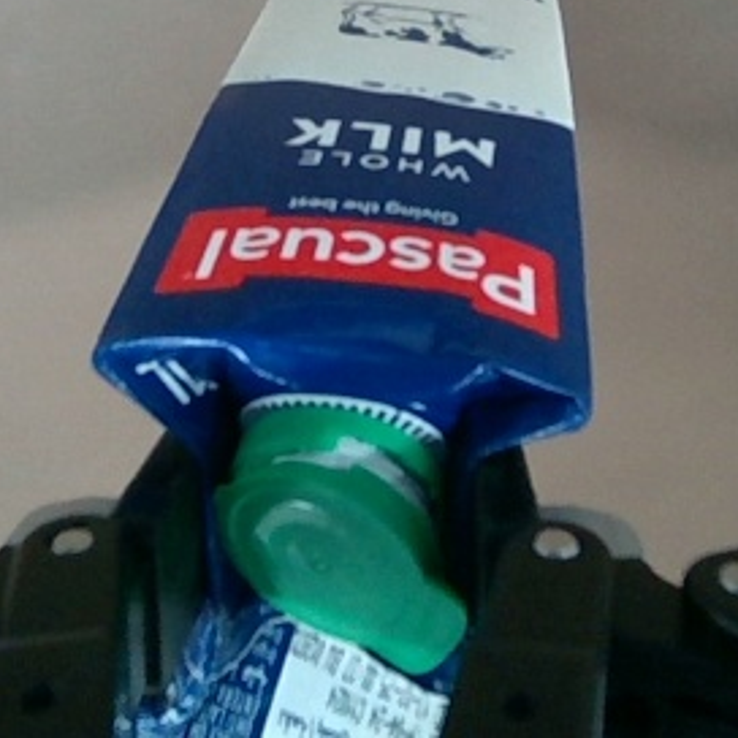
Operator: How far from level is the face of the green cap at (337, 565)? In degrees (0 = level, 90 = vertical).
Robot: 14°
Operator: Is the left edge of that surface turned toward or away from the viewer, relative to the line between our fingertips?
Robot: away
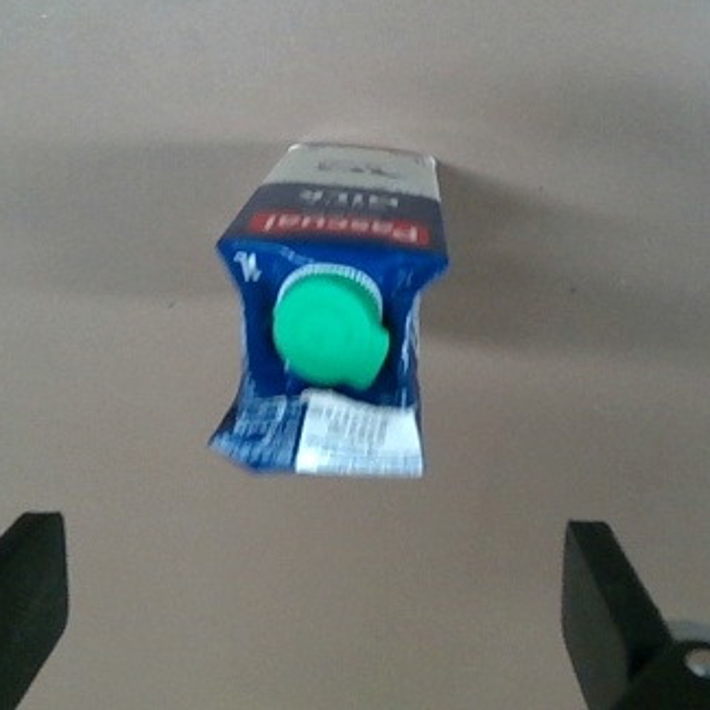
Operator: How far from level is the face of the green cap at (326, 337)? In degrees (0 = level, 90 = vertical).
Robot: 6°
